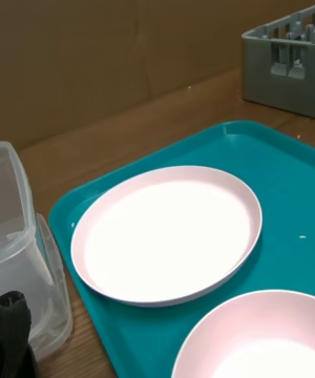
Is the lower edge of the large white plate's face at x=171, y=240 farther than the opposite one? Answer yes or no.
no
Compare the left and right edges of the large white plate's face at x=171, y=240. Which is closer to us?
the right edge
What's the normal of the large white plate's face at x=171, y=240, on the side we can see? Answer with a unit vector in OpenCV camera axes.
[-0.22, -0.77, -0.60]
